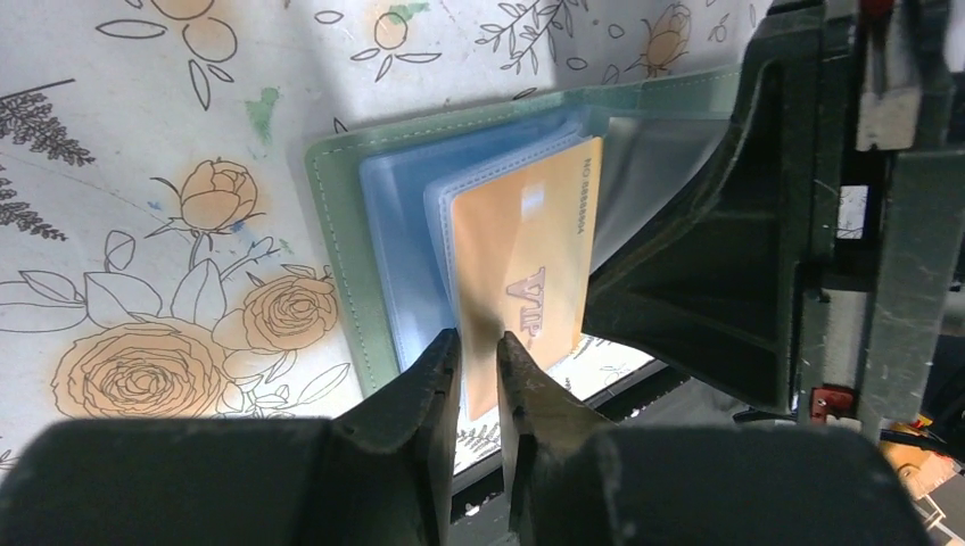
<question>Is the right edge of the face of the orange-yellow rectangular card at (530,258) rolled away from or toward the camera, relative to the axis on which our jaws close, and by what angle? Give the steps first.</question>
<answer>Normal (right, down, forward): [0.58, 0.43, -0.69]
Line between the fingertips: [1.00, 0.00, 0.00]
Result: 36 degrees away from the camera.</answer>
